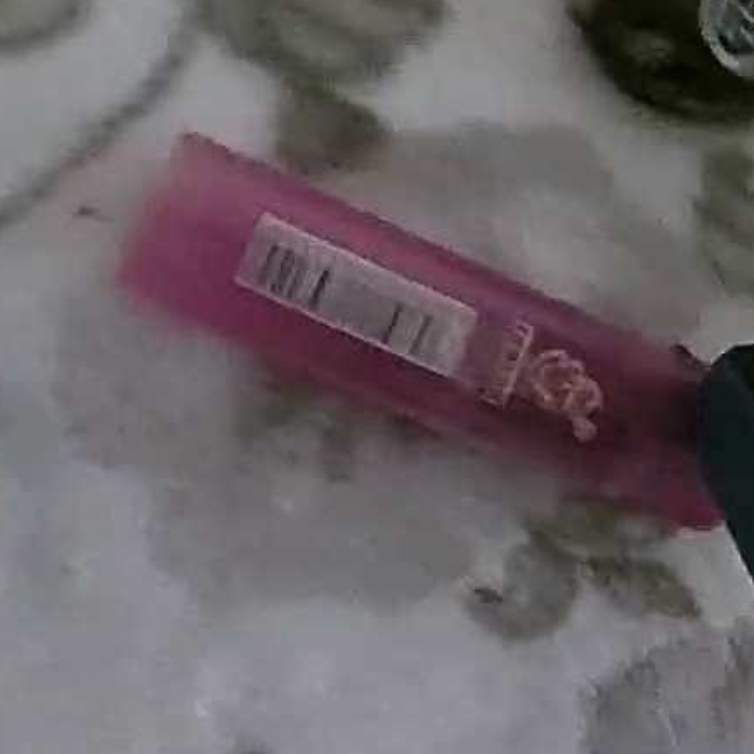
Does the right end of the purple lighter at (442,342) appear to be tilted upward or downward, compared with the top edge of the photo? downward
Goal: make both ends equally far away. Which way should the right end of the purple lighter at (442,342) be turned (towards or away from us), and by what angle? turn it towards us by 13 degrees
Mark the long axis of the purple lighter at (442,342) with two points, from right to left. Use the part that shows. (741,469) and (146,203)
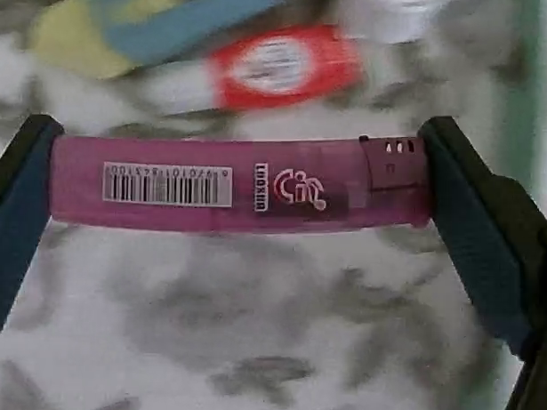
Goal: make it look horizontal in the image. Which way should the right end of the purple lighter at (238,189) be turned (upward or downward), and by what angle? turn it downward by 2 degrees
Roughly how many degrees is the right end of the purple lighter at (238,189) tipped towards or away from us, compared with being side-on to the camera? 0 degrees
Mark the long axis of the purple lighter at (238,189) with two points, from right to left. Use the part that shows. (431,175) and (45,185)
